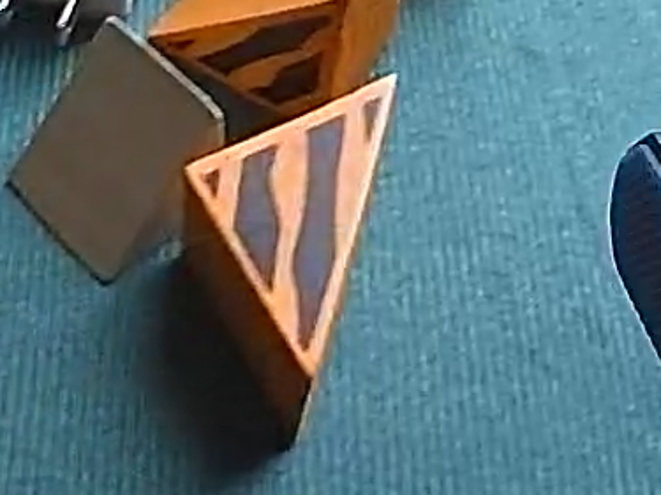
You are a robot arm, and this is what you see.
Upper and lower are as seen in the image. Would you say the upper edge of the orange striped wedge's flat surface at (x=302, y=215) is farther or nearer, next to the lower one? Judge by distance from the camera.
Farther
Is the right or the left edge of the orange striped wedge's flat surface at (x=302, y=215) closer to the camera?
The left edge
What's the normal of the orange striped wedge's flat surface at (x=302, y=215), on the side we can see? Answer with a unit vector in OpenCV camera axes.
x=0.15, y=-0.43, z=-0.89
